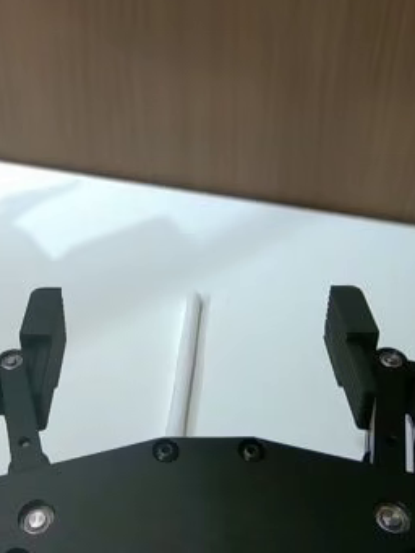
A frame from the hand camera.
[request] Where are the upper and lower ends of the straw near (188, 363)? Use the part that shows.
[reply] (198, 292) and (178, 437)
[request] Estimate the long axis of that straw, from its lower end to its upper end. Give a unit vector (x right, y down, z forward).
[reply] [0.08, -0.64, 0.76]
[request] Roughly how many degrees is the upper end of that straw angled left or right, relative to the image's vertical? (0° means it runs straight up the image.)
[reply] 8° right
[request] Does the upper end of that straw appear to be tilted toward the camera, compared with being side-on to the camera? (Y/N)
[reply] N
